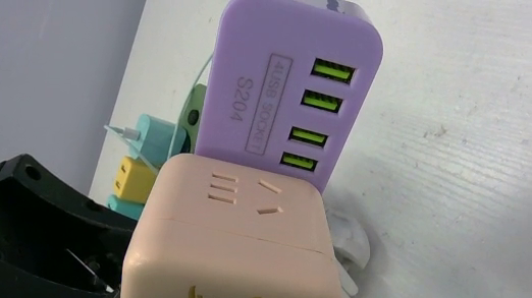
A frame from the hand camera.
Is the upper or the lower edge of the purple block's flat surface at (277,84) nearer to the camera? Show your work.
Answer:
Normal (right, down, forward): (0.00, 0.38, -0.93)
Result: Upper
